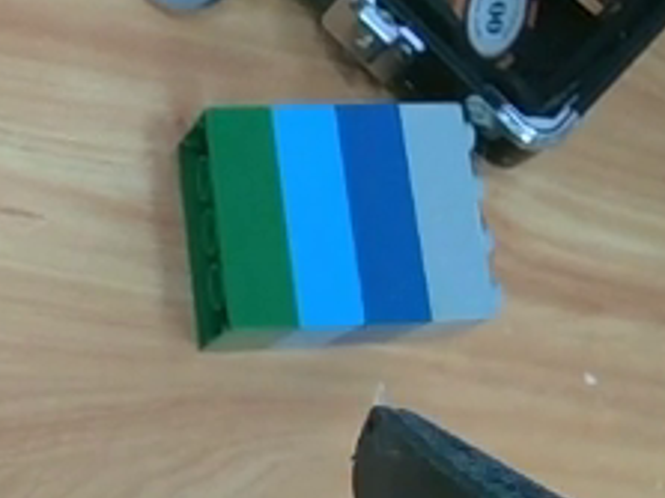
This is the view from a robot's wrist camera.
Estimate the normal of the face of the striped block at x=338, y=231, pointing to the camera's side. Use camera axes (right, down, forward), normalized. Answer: x=0.36, y=-0.26, z=-0.90
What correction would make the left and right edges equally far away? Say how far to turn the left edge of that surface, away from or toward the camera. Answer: turn it 22 deg away from the camera
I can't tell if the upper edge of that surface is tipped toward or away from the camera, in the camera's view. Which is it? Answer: away from the camera
